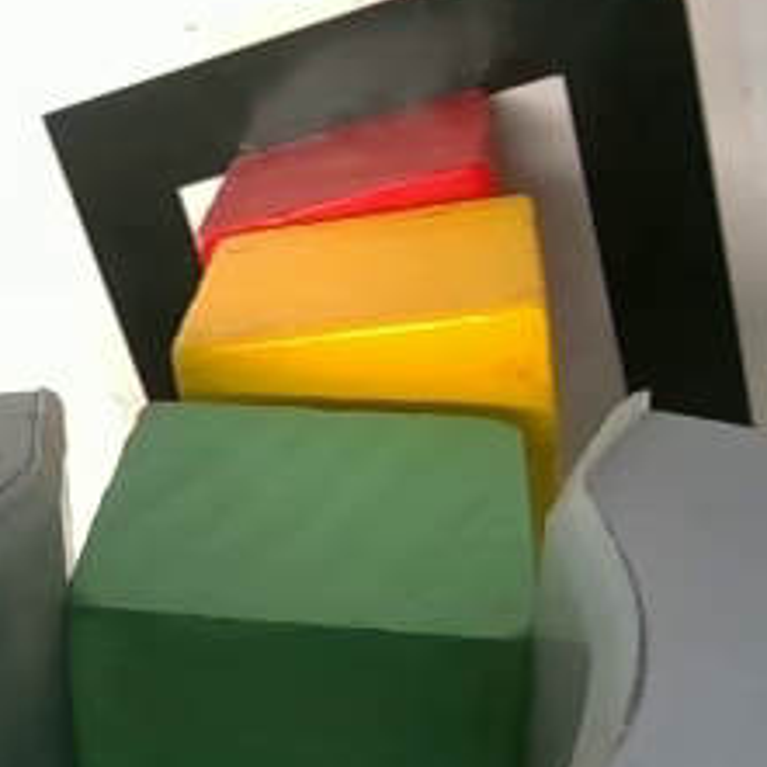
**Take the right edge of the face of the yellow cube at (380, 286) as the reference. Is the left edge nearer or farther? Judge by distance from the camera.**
Farther.

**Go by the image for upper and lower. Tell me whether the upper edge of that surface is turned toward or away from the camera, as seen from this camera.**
Away from the camera.

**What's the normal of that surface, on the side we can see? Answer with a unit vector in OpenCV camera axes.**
(-0.14, -0.89, -0.43)

